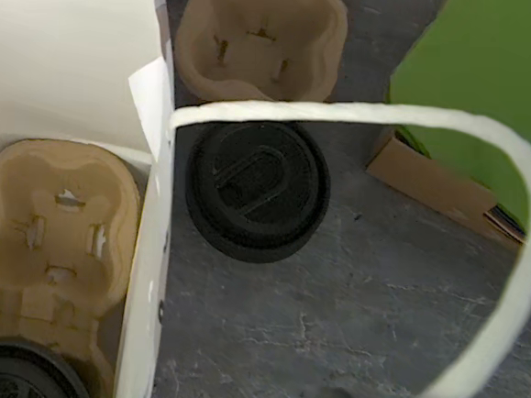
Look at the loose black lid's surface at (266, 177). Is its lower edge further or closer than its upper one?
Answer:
closer
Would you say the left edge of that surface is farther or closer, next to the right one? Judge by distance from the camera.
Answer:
closer
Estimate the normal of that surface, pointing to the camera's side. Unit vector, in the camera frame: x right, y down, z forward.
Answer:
x=0.15, y=-0.20, z=-0.97
